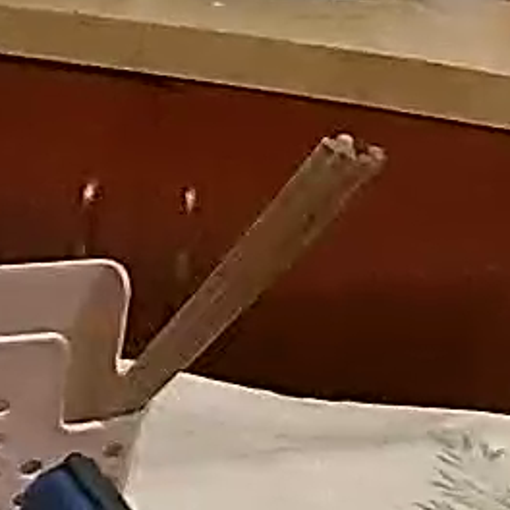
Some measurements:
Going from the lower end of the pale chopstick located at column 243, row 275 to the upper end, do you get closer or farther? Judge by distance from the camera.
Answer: Closer.
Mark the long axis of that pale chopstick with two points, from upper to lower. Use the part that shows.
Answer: column 367, row 134 and column 112, row 410
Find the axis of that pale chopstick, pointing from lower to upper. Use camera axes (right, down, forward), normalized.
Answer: (0.61, -0.63, -0.48)
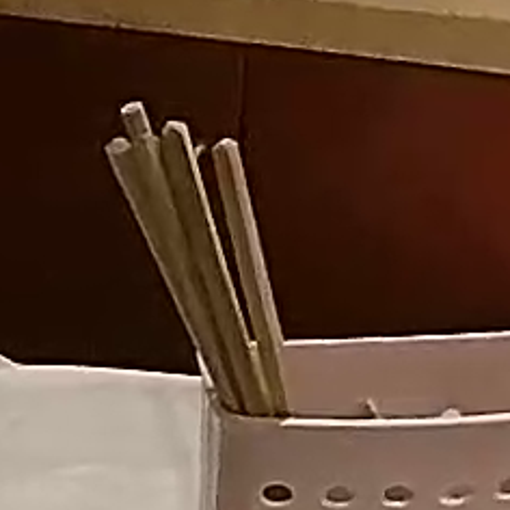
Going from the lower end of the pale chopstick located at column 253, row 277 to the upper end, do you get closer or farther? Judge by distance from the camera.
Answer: Closer.
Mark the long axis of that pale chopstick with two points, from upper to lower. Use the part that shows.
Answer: column 223, row 139 and column 282, row 414
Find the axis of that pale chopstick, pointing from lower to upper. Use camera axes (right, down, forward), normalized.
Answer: (-0.15, -0.72, -0.68)
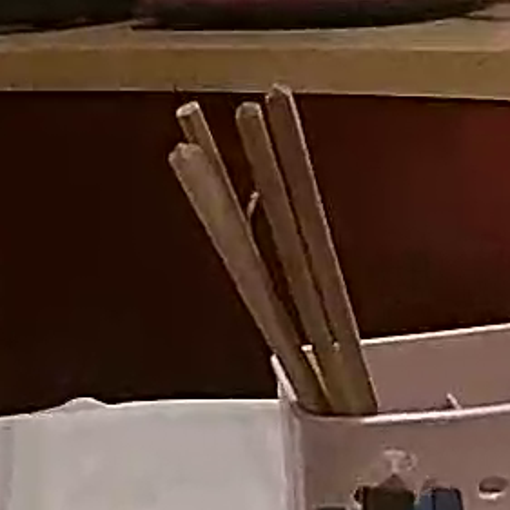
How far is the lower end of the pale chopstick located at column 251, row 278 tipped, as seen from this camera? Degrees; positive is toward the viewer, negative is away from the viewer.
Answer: -35
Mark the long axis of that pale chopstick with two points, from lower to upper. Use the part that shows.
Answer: column 321, row 415 and column 183, row 141
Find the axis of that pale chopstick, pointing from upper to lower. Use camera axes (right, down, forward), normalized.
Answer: (0.37, 0.75, 0.55)
